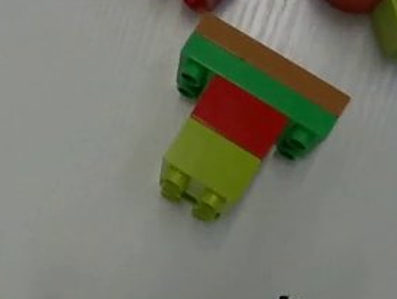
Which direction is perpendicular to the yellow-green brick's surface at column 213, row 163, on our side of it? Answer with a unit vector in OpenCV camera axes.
x=-0.07, y=0.02, z=-1.00
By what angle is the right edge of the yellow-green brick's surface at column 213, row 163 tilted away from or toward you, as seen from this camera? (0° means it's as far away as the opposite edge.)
2° toward
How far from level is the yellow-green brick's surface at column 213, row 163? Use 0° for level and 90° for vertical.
2°
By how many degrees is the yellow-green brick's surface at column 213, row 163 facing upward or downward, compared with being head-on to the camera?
2° down
